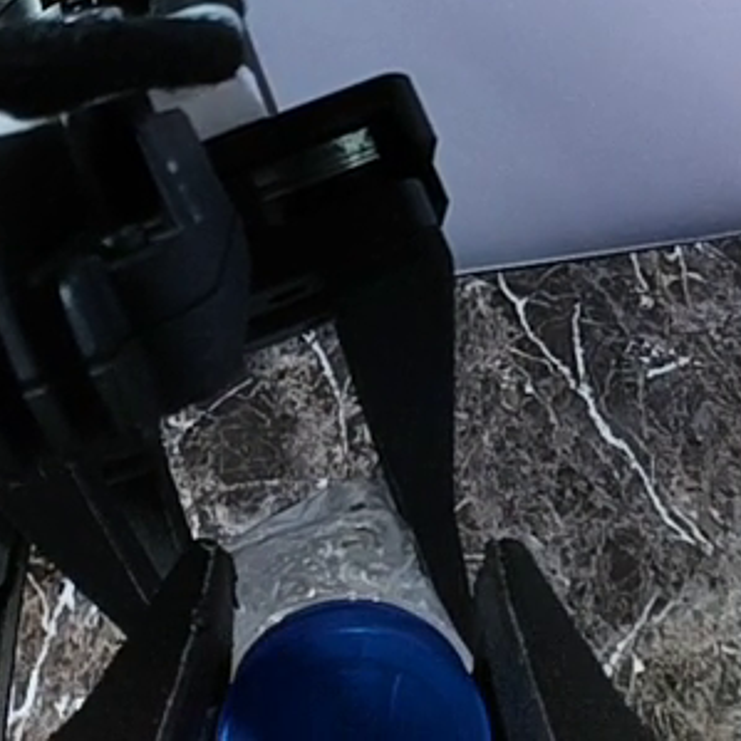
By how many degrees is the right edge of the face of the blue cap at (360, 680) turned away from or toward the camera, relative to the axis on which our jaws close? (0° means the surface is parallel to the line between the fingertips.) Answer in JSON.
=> {"direction": "none", "degrees": 0}
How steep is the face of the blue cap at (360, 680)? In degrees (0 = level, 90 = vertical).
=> 21°
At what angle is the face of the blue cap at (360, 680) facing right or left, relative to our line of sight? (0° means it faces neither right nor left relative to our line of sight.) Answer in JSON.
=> {"direction": "none", "degrees": 0}
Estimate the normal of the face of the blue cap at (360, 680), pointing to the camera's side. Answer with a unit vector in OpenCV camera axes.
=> (0.00, -0.36, -0.93)
